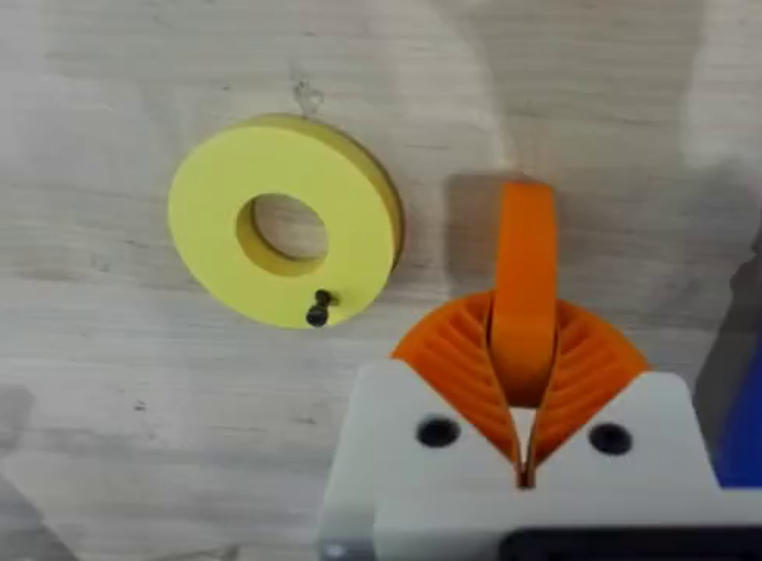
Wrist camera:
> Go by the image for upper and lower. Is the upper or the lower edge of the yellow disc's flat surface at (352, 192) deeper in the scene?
Lower.
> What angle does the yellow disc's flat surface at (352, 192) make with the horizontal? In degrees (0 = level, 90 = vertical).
0°.
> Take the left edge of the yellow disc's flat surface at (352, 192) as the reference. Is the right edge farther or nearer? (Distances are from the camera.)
Nearer.
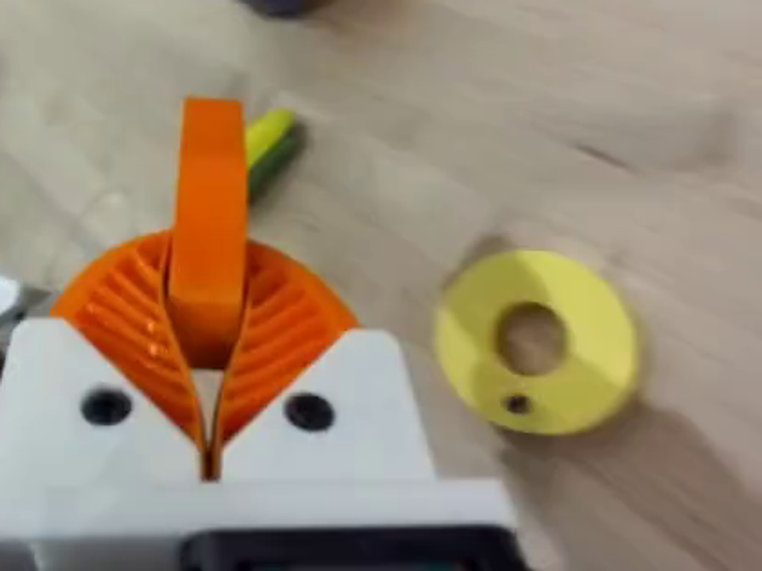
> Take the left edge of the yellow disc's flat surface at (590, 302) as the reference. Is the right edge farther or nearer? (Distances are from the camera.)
Nearer.
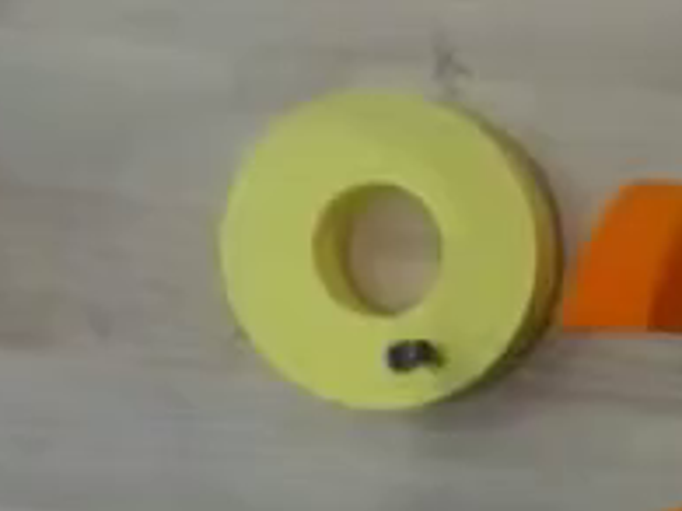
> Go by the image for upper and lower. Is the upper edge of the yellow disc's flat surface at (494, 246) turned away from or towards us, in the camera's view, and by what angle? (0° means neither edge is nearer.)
Away by 4°.
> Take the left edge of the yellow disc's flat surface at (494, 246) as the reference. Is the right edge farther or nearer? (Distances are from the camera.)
Nearer.
